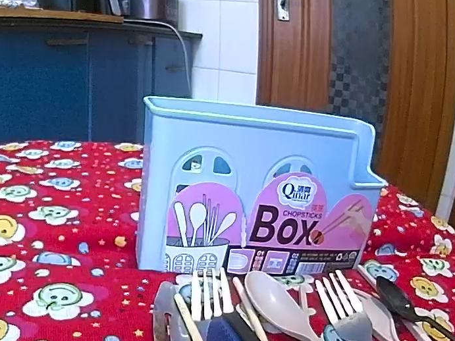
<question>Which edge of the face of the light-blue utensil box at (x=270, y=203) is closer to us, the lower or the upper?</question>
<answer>Upper</answer>
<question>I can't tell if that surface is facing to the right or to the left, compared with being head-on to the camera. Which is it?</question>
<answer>Right</answer>
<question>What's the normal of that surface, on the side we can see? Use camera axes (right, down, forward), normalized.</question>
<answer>(0.28, 0.30, -0.91)</answer>
